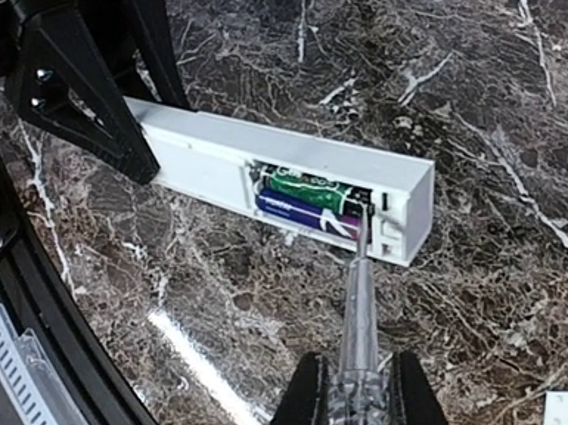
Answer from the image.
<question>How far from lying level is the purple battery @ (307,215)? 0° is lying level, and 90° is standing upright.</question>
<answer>3°</answer>
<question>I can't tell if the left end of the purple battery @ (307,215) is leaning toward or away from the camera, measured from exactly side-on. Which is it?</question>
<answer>Away from the camera</answer>
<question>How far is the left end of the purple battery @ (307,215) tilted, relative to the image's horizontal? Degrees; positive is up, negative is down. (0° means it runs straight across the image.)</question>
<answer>19</answer>
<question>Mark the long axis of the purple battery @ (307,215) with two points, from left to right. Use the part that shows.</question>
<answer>(256,197) and (359,232)</answer>
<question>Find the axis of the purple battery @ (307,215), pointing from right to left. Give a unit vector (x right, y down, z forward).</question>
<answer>x=-0.84, y=-0.29, z=0.46</answer>
